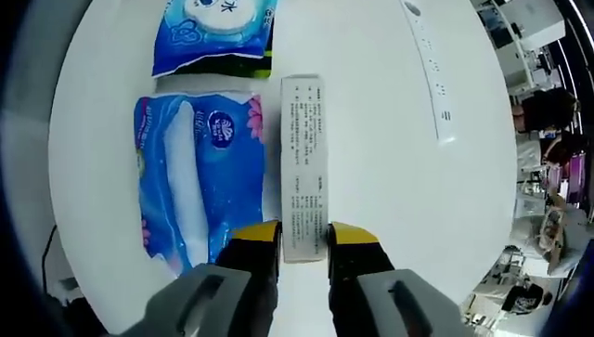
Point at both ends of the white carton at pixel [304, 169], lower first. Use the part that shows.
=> [305, 263] and [303, 75]
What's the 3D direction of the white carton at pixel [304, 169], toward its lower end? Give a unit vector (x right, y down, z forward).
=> (0.01, 1.00, 0.02)
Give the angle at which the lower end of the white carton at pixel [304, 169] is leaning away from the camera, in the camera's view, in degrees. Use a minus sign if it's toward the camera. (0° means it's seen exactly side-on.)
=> 2
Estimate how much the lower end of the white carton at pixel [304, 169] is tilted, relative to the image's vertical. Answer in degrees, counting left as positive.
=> 0
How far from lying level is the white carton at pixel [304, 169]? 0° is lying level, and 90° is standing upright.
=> 1 degree
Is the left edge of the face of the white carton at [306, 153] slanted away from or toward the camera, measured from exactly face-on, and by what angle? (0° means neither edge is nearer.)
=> toward by 4 degrees
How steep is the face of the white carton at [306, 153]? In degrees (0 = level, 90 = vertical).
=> 13 degrees
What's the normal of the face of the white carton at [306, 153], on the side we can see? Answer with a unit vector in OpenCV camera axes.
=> (0.01, 0.03, -1.00)
